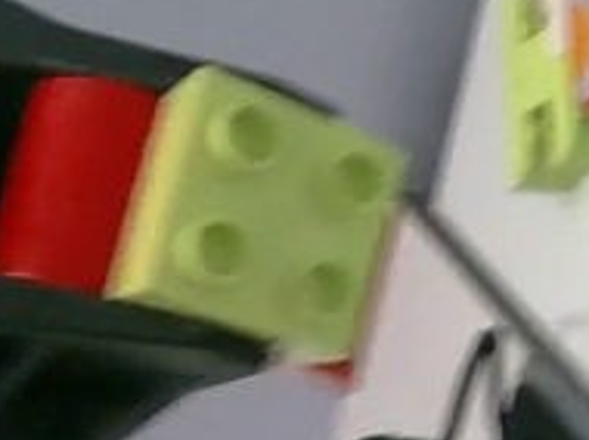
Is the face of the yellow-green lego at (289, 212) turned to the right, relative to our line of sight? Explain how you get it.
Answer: Normal (right, down, forward): [0.27, -0.12, -0.96]
Result: yes
